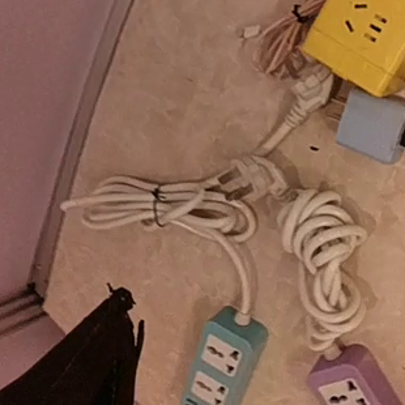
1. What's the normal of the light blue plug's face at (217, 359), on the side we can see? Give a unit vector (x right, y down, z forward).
[-0.54, 0.25, -0.81]
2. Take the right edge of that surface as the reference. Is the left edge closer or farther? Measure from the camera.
Farther.
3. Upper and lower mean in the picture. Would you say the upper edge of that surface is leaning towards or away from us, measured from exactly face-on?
Towards.
